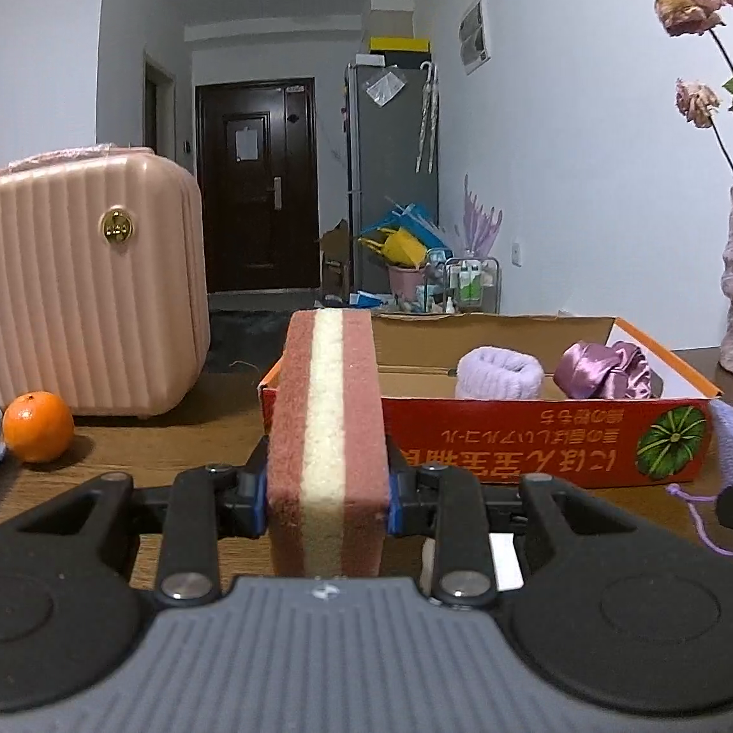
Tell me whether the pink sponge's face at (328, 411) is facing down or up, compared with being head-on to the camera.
up
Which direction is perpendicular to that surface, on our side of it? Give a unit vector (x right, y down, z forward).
[0.05, -0.80, -0.60]
